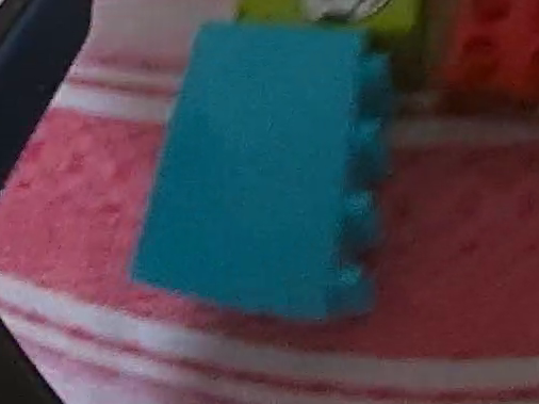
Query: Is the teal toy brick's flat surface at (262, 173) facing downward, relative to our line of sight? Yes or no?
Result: no
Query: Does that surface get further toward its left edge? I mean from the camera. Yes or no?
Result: yes
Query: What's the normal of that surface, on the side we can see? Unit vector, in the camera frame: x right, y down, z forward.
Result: x=-0.23, y=-0.24, z=-0.94
